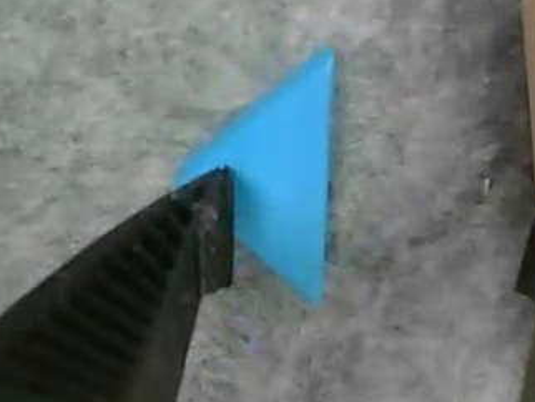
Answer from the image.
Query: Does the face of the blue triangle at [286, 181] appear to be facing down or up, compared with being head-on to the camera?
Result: down
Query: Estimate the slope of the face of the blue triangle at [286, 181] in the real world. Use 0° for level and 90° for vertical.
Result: 8 degrees
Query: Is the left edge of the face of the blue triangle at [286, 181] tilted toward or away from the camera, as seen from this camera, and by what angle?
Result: away from the camera by 3 degrees
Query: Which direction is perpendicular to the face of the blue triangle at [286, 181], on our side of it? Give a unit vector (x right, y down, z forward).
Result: (-0.07, 0.52, -0.85)
